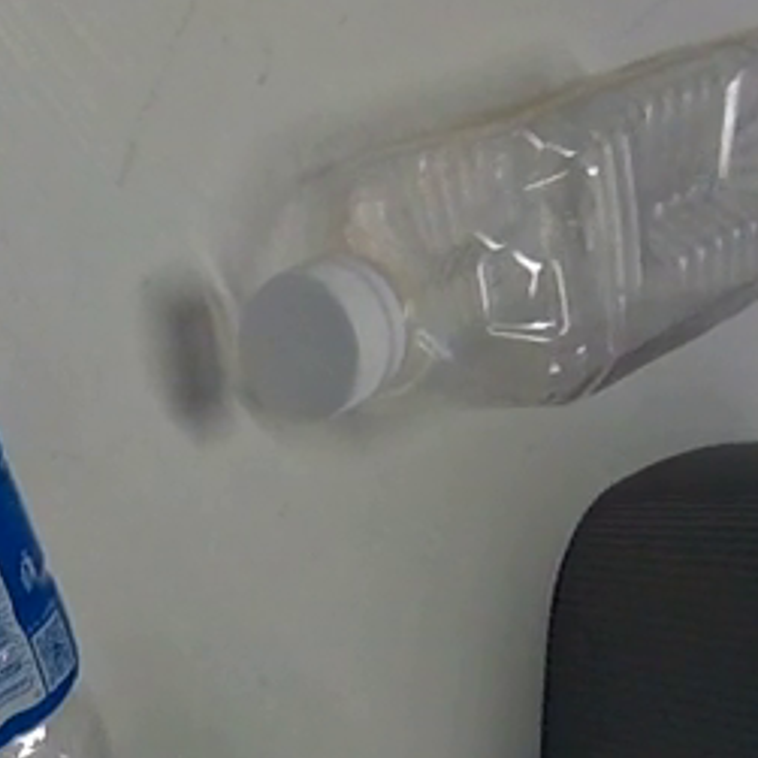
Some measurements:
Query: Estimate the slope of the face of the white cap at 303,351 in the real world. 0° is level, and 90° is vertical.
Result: 89°
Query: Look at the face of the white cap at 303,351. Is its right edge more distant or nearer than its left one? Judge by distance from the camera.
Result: Nearer
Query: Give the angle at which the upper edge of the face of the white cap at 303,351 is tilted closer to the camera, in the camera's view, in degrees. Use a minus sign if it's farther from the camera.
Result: 19
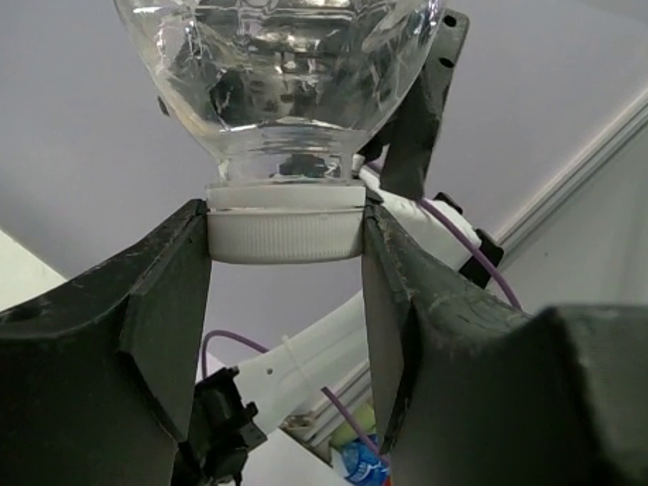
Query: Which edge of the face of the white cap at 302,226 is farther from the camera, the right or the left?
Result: Right
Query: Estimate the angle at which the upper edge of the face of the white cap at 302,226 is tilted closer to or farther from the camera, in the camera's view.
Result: Closer by 6°
